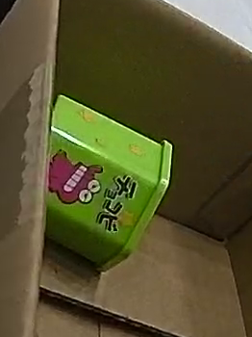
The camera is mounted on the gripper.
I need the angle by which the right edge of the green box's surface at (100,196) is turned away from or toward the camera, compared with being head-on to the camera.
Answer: 2° away
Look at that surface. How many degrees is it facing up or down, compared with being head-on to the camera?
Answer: 21° down
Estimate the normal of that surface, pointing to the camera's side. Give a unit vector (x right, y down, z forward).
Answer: (0.07, 0.31, -0.95)
